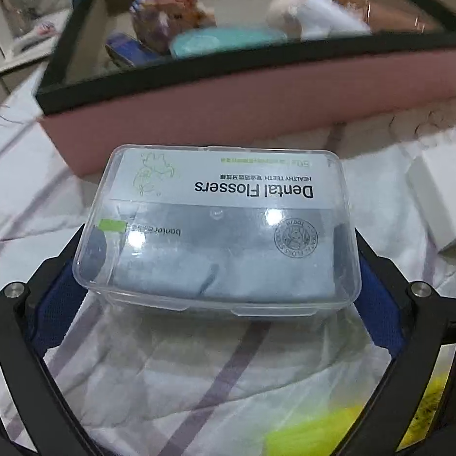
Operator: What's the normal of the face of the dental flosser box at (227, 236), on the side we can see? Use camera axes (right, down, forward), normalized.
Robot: (0.00, -0.35, -0.94)
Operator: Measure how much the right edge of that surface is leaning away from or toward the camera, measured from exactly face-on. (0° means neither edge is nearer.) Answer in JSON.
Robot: {"direction": "none", "degrees": 0}
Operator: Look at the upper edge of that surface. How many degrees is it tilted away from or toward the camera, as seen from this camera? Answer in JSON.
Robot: {"direction": "away", "degrees": 19}
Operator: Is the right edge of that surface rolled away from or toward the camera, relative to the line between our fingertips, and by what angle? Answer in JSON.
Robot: {"direction": "toward", "degrees": 3}
